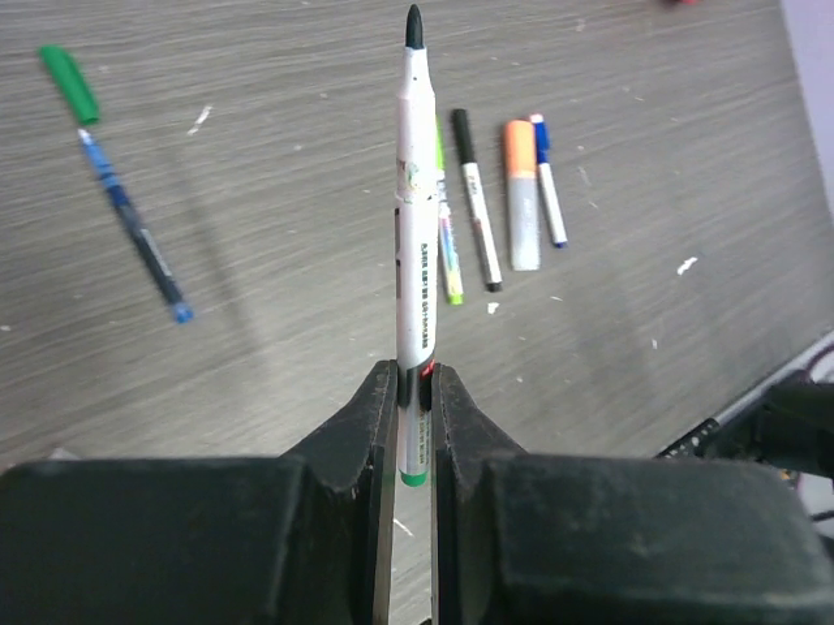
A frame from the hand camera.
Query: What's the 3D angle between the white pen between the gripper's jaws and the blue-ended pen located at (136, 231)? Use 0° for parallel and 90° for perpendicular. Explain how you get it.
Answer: Ends: lower (413, 486); upper (420, 5)
Axis, upper to lower (right, down, forward): x=-0.01, y=0.85, z=0.53
Other ends: upper (80, 129); lower (186, 321)
Other axis, lower to upper: x=-0.42, y=-0.89, z=-0.17
Result: 33 degrees
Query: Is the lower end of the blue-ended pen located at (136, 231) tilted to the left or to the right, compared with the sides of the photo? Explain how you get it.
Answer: Ends: lower (186, 321); upper (80, 129)
Result: Right
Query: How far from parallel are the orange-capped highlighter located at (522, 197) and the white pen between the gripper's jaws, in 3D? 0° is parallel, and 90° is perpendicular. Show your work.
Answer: Ends: upper (517, 119); lower (527, 270)
Axis, lower to upper (right, down, forward): x=-0.07, y=-1.00, z=-0.04
Other ends: upper (420, 5); lower (413, 486)
Other axis, lower to upper: x=0.01, y=-0.85, z=-0.53
Result: 30 degrees
